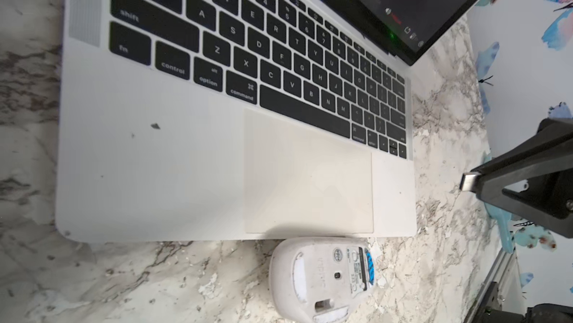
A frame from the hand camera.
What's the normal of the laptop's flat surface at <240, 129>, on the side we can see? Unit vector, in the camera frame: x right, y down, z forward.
[0.48, -0.23, -0.85]

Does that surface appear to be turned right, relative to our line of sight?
Yes.

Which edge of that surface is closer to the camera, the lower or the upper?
Lower.

